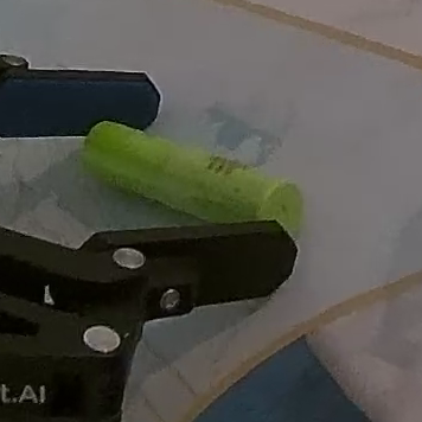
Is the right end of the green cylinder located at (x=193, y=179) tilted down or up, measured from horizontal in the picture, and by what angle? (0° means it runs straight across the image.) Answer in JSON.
{"direction": "down", "degrees": 19}
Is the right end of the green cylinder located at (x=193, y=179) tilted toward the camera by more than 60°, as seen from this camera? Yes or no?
no
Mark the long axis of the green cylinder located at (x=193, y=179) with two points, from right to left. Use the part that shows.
(x=304, y=216) and (x=84, y=142)
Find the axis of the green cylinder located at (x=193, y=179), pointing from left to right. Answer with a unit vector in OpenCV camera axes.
(0.69, 0.23, -0.68)
